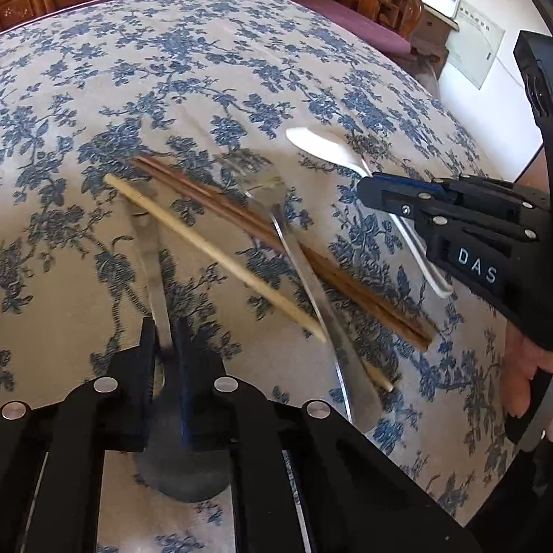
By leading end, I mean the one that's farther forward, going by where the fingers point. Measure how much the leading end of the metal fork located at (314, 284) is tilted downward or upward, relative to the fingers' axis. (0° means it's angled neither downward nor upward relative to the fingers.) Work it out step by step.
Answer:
Ends: upper (236, 147); lower (369, 430)
Axis, lower to upper (right, down, forward): x=-0.43, y=-0.89, z=0.17
Fingers: x=-0.36, y=-0.34, z=0.87
Result: Up by 50 degrees.
